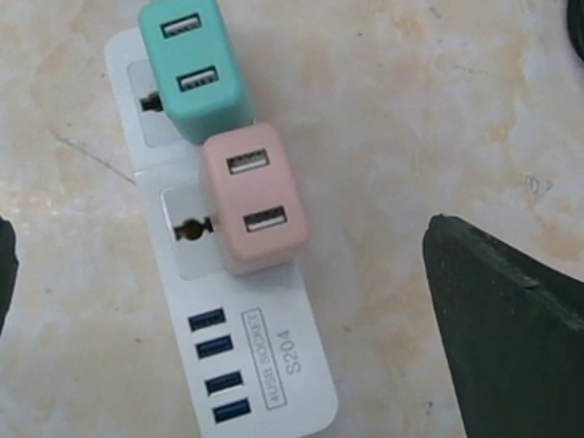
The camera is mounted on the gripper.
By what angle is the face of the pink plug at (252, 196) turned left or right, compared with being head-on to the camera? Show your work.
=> Normal (right, down, forward): [0.14, -0.14, -0.98]
Result: right by 5°
